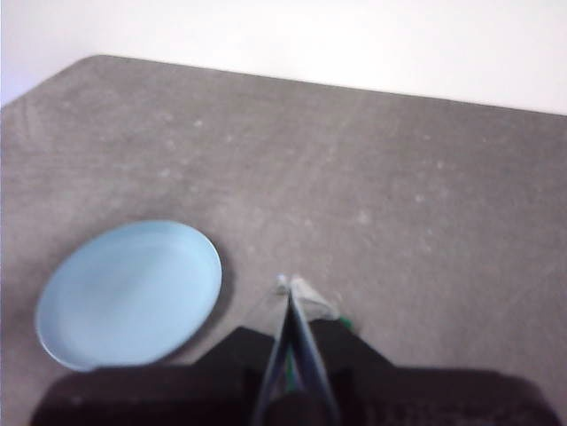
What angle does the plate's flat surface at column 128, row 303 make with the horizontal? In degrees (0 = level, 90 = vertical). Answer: 2°.
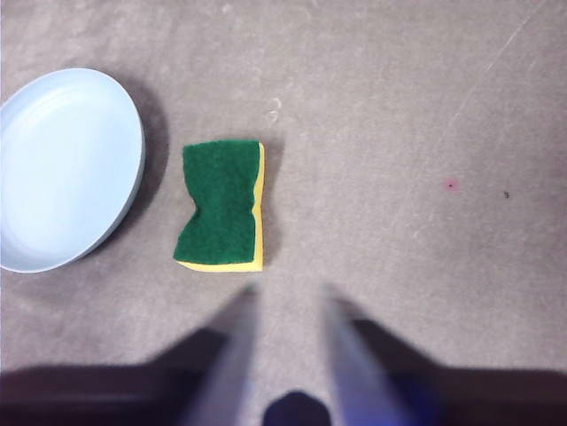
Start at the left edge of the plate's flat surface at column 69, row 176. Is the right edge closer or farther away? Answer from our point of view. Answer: Closer.
